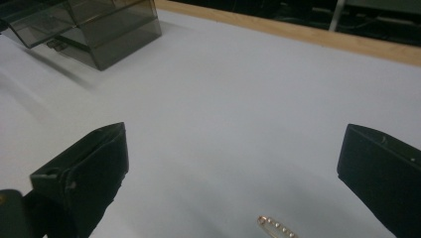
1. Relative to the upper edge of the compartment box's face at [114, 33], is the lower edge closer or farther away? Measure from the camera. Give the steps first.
Normal (right, down, forward): [0.81, 0.38, -0.45]
Result: farther away
